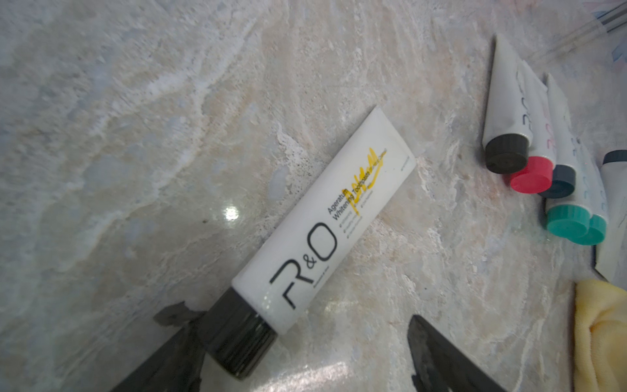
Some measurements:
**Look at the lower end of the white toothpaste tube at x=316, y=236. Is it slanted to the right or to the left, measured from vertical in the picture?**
Left

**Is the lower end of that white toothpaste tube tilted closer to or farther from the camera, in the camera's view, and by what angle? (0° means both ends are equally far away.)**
25 deg closer

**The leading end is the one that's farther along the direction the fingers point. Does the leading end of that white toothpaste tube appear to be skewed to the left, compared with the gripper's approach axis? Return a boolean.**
False

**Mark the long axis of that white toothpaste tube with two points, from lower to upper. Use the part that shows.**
x=218, y=363 and x=401, y=125

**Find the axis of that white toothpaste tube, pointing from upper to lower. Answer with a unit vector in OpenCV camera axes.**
[-0.61, 0.67, -0.41]

